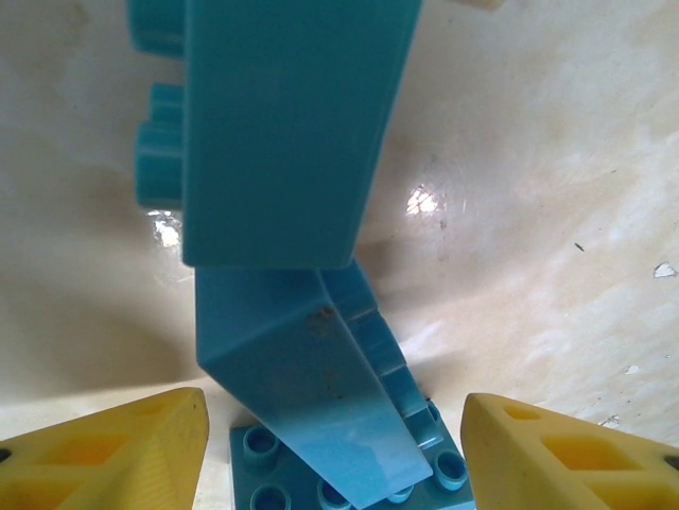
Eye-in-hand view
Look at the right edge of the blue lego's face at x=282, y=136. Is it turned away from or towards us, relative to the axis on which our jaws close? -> away
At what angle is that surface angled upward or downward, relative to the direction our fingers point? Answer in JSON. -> {"direction": "down", "degrees": 11}
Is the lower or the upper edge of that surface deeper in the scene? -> lower
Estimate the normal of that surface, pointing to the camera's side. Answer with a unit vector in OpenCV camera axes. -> (0.22, 0.58, -0.78)
